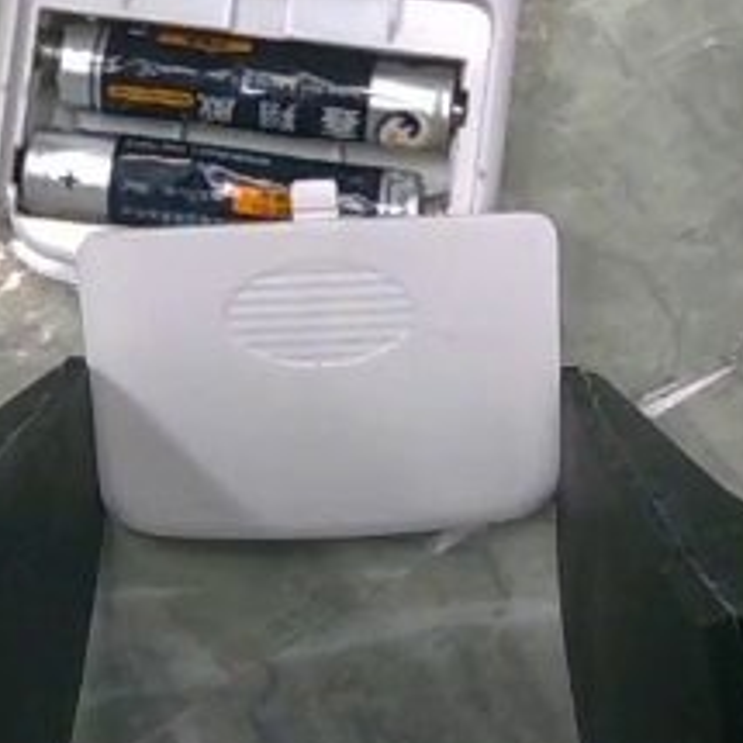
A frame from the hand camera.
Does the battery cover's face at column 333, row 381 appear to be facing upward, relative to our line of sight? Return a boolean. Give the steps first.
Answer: Normal (right, down, forward): [0.01, 0.28, -0.96]
Result: false
